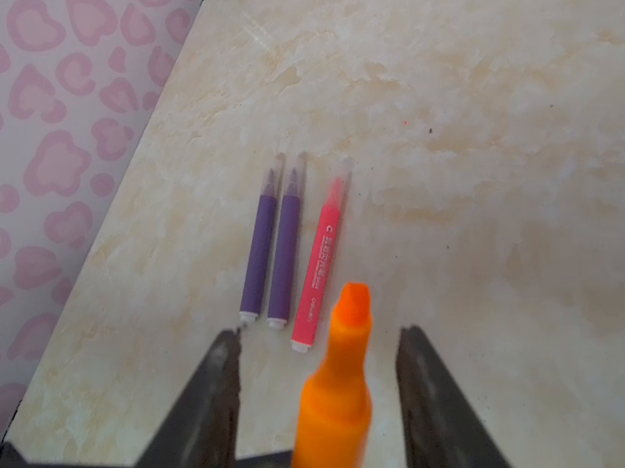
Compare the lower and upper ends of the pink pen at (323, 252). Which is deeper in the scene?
the upper end
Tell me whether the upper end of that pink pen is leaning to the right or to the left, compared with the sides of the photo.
to the right
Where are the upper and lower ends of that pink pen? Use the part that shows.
(344, 164) and (299, 351)
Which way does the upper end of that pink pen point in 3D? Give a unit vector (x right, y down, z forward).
(0.27, -0.94, 0.22)
